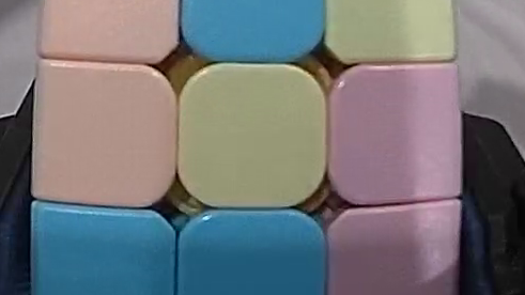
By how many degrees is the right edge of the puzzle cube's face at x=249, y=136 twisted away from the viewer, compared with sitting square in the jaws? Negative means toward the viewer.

1

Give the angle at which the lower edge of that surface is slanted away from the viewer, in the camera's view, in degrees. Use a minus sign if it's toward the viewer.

3

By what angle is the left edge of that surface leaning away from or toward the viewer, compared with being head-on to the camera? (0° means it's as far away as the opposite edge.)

4° toward

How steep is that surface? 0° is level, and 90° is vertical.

7°

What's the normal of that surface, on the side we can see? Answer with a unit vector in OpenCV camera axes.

[0.08, 0.06, -0.99]

